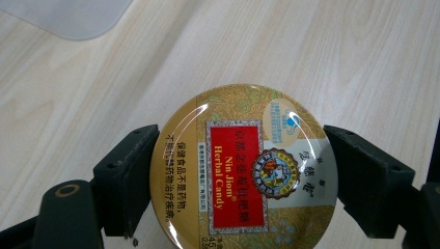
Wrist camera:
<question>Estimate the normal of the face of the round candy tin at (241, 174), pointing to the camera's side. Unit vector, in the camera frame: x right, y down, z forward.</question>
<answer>[0.03, -0.16, -0.99]</answer>
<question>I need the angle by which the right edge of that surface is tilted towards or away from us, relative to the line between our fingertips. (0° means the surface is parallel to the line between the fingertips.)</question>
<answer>1 degree away</answer>
